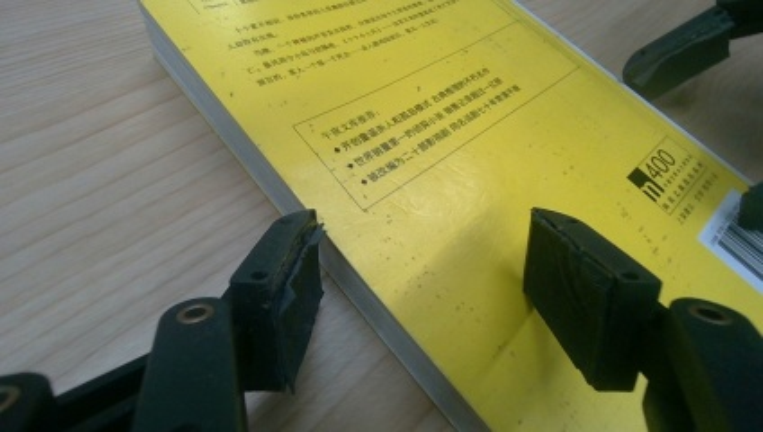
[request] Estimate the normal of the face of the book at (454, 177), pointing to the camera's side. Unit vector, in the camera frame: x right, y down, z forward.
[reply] [0.20, -0.48, -0.85]
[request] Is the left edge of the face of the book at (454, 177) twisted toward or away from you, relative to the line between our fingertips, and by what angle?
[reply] 12 degrees toward me
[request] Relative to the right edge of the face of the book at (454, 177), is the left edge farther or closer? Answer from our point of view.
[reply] closer
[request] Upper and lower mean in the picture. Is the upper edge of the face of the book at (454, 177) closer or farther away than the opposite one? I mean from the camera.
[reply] farther away
